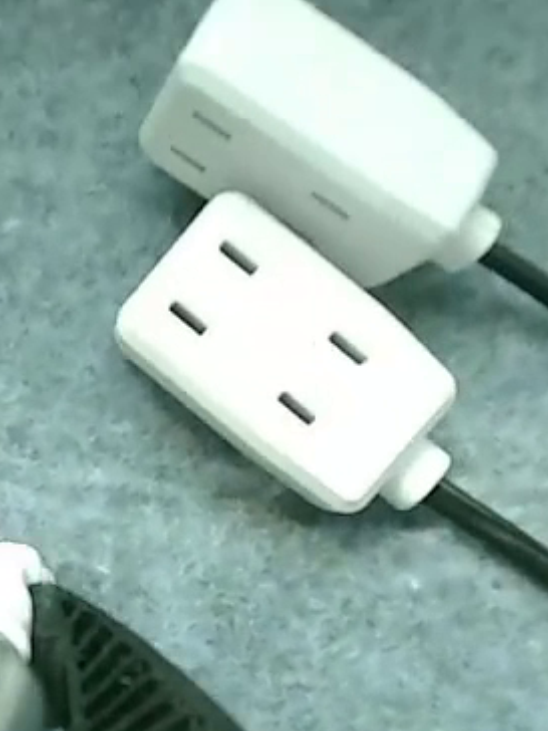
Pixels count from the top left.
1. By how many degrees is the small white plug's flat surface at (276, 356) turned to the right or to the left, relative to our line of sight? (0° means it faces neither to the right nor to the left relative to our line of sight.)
To the right by 11°.
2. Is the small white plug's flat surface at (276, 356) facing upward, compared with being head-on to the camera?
Yes.
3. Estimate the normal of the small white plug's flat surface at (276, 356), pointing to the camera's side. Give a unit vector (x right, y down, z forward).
(0.19, -0.13, -0.97)
